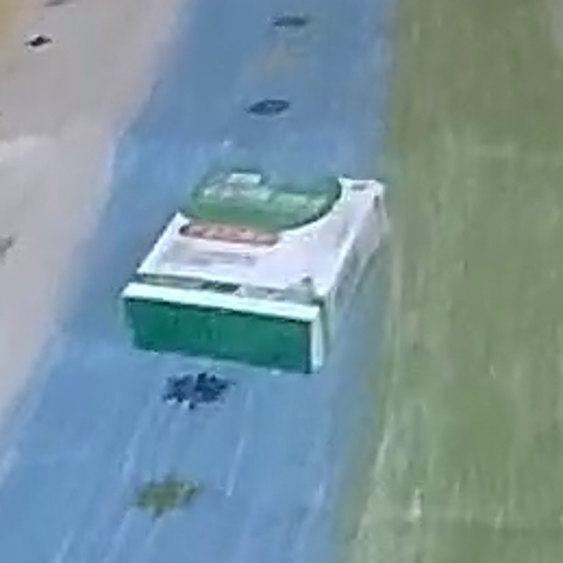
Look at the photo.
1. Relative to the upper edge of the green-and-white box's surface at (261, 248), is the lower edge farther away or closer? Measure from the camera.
Closer
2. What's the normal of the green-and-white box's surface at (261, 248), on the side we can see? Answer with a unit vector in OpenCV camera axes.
x=-0.06, y=-0.83, z=-0.55
